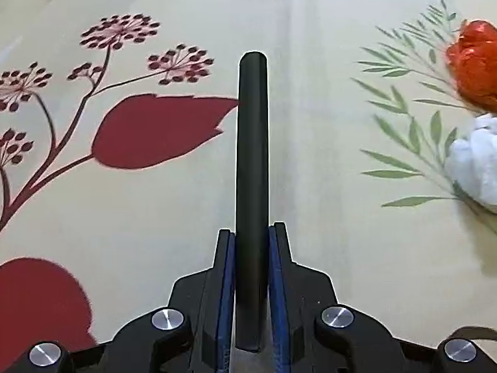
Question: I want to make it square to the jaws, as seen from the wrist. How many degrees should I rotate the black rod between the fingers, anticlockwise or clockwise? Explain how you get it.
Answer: Ends: upper (252, 52); lower (251, 352)
Axis, lower to upper (right, down, forward): x=0.01, y=-0.97, z=0.23
Fingers: x=-0.01, y=-0.37, z=0.93
Result: 0°

